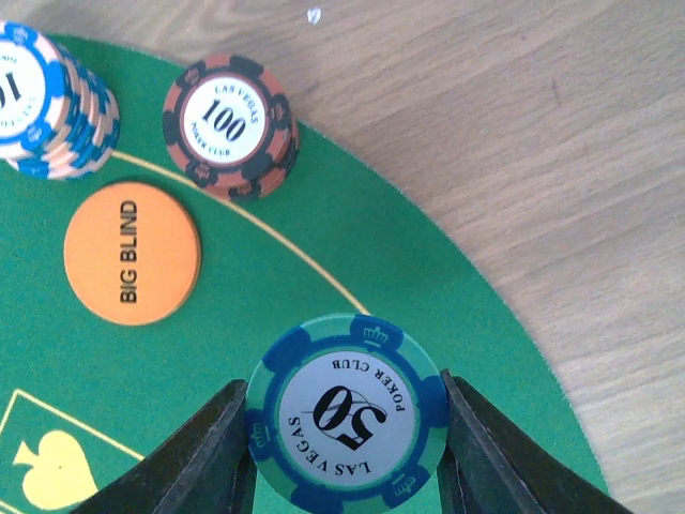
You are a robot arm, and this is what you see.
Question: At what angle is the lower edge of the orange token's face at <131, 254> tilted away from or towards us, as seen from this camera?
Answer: 2 degrees away from us.

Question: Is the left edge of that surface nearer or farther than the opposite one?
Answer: Farther.

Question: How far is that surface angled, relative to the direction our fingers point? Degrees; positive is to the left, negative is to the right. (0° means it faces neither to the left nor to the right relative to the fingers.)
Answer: 6

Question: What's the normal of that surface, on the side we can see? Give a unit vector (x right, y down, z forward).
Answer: [-0.11, 0.04, -0.99]

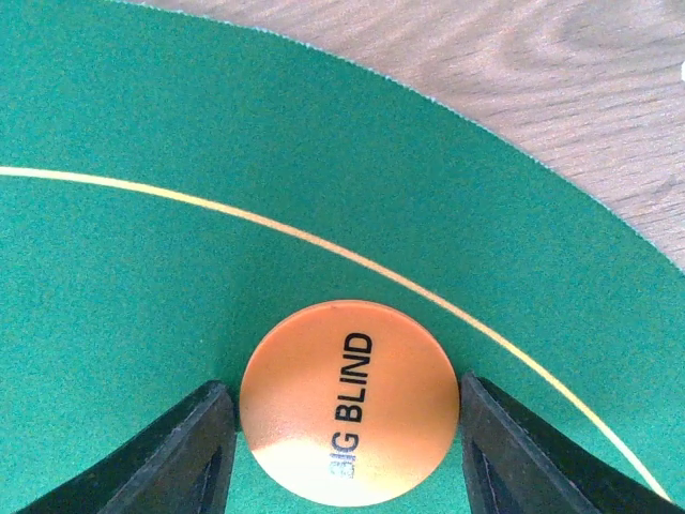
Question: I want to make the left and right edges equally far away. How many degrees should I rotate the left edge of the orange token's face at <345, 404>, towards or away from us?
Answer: Turn it 1 degree away from us.

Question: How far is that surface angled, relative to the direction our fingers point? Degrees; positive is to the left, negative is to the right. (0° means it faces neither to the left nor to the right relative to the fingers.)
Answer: -1

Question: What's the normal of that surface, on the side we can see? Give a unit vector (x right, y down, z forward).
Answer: [0.00, 0.13, -0.99]

